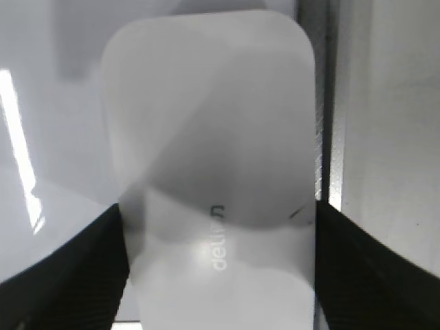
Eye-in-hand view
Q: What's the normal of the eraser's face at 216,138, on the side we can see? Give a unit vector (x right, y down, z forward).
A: x=-0.06, y=0.23, z=-0.97
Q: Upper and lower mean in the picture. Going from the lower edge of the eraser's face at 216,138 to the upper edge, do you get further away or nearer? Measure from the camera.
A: Nearer
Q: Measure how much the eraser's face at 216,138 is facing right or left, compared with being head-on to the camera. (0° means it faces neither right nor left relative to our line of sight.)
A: 4 degrees left
